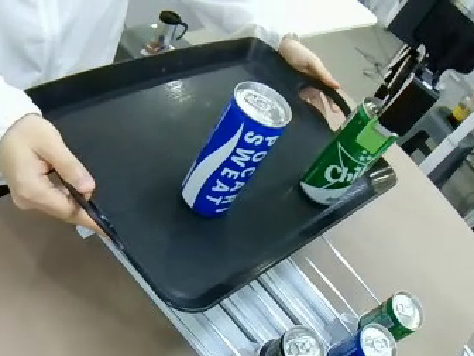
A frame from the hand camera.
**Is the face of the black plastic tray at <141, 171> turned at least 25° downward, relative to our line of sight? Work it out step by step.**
Normal (right, down, forward): [0.37, -0.63, -0.68]
Result: No

